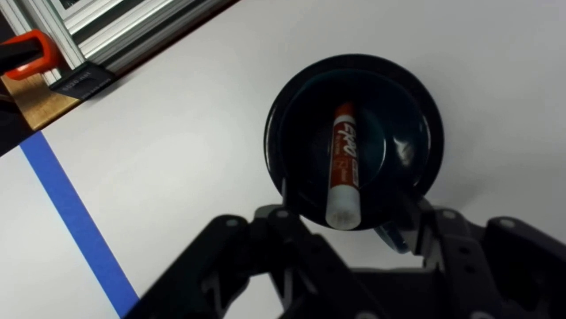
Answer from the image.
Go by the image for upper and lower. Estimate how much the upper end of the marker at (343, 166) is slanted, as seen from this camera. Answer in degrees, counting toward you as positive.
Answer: -50
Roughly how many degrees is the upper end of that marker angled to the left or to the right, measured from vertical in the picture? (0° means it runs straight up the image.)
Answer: 0°
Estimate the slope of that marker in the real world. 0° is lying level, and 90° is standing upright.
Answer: 47°
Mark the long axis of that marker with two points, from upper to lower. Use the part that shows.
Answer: (343, 102) and (343, 230)
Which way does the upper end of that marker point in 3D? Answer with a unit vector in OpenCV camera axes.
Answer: (0.14, -0.66, 0.74)
